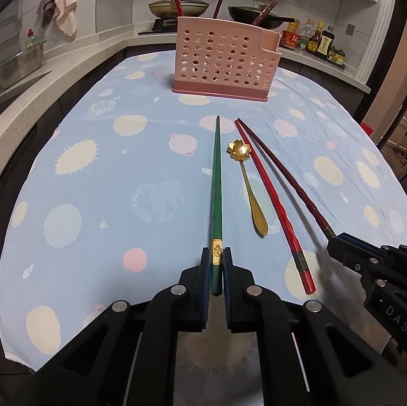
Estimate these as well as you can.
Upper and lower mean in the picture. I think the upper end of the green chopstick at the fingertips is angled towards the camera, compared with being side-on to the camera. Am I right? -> No
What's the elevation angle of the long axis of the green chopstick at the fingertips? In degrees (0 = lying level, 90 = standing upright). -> 8°
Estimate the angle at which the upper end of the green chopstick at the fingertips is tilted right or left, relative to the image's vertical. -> 0°
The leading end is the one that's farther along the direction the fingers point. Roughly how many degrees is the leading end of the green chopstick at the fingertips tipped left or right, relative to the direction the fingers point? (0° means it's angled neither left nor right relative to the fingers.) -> 0°
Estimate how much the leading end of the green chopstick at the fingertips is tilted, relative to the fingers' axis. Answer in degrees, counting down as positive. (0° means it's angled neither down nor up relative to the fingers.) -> -33
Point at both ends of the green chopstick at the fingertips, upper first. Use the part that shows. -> (x=217, y=116) and (x=216, y=295)
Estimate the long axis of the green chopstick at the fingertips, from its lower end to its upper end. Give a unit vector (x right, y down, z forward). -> x=0.05, y=-0.75, z=0.66
